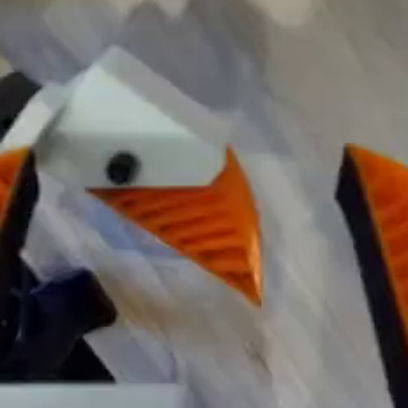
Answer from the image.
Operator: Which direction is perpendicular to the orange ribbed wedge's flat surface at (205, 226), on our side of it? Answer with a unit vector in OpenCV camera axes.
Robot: (-0.10, 0.42, -0.90)
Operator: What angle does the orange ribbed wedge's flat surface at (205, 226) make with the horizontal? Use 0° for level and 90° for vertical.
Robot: 8 degrees
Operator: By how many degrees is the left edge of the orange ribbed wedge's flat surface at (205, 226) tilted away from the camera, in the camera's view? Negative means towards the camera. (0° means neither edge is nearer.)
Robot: 7
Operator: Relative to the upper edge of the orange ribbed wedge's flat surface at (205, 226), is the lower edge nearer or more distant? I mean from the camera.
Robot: More distant
